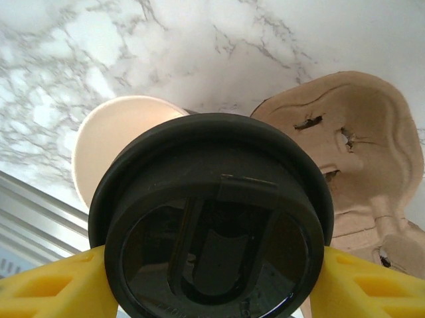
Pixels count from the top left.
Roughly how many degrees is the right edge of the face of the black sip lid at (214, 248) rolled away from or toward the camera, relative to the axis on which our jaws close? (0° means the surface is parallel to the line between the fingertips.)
3° away from the camera
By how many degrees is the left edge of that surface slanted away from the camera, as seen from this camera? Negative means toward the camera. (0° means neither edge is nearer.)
-4
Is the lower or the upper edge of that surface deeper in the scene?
the lower edge
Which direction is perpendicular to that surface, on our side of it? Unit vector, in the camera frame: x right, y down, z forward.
[0.04, 0.35, -0.94]
